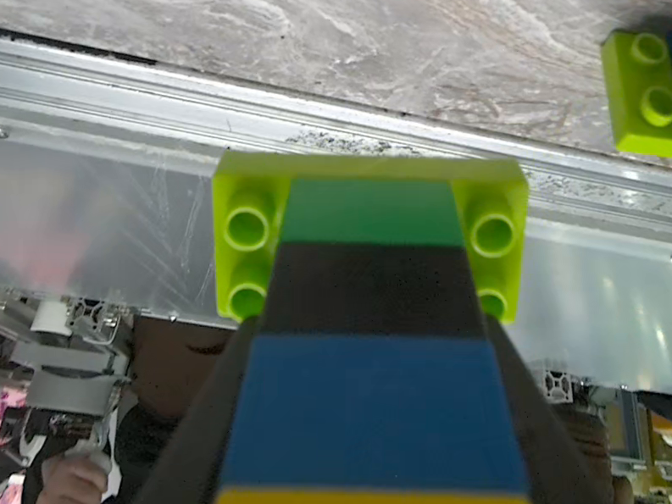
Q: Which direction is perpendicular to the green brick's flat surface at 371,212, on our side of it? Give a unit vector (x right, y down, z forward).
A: [-0.03, -0.77, -0.64]
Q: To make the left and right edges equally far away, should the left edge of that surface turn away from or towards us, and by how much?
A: 0°.
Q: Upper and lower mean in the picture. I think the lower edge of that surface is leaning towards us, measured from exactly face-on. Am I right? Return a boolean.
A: True
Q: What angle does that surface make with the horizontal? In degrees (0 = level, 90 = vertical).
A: 56°.
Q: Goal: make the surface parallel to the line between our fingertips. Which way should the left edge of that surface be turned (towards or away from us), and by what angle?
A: 0°.
